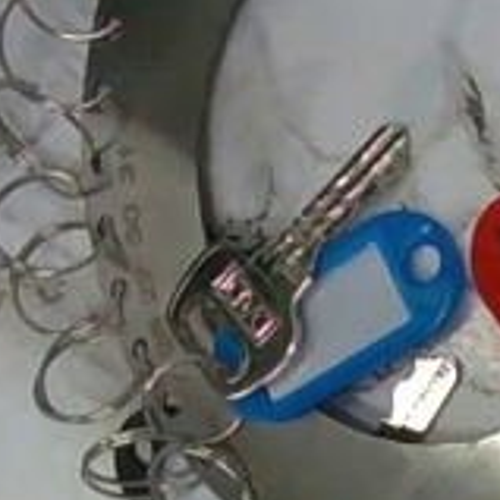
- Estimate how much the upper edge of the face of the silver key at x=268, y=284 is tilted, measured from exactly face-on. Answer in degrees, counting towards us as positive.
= -8
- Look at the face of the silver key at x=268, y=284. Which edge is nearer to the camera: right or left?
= the right edge
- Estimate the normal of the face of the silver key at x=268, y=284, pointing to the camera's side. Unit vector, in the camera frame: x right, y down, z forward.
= (-0.58, -0.13, -0.80)
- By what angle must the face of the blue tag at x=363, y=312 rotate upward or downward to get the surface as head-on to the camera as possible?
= turn it downward by 4 degrees
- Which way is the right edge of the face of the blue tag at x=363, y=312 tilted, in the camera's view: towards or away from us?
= towards us
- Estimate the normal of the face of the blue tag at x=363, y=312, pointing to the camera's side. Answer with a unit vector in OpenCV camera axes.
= (-0.60, -0.10, -0.79)
